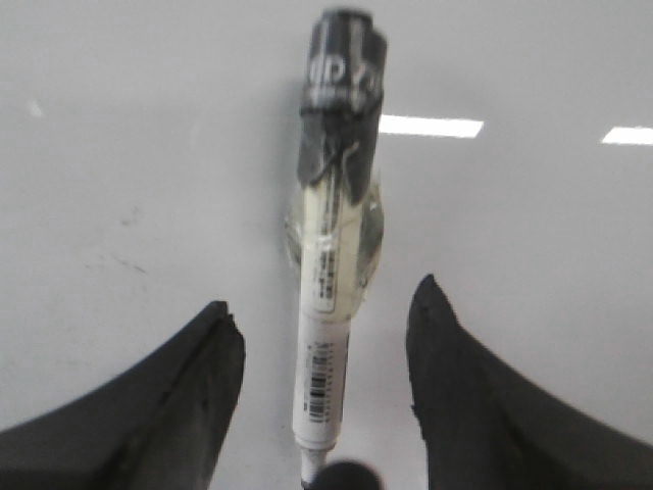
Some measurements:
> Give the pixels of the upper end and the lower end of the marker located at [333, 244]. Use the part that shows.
[352, 9] and [314, 488]
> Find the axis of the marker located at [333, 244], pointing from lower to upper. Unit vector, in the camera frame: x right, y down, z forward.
(0.07, -0.95, -0.30)
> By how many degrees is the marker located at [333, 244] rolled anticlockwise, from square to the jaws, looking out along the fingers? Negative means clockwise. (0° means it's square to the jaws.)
-2
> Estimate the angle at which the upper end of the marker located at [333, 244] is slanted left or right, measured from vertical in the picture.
Right by 5°
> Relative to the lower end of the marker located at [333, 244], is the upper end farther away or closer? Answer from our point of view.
Closer
